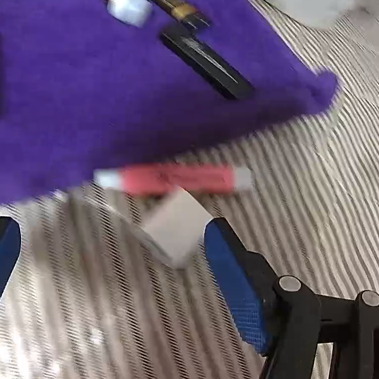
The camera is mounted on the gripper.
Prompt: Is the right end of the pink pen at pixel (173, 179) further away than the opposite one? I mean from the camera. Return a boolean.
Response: true

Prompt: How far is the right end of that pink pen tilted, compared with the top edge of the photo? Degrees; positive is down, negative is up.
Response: 0

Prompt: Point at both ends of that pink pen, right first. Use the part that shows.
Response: (252, 178) and (93, 178)

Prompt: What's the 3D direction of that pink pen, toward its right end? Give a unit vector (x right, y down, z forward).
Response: (0.95, -0.01, 0.31)

